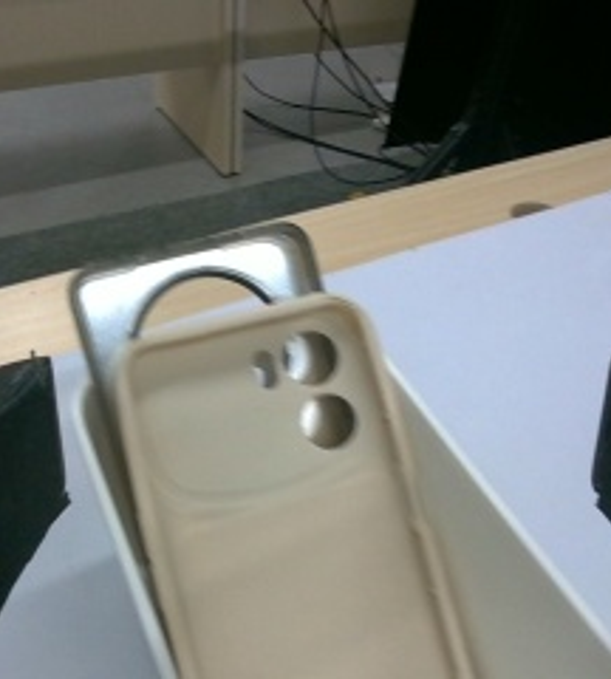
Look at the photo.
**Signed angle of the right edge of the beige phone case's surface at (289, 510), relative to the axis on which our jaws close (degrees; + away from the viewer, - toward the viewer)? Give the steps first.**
Normal (right, down, forward): [0.28, -0.22, -0.94]
Line between the fingertips: [1.00, 0.00, 0.04]
Result: 14

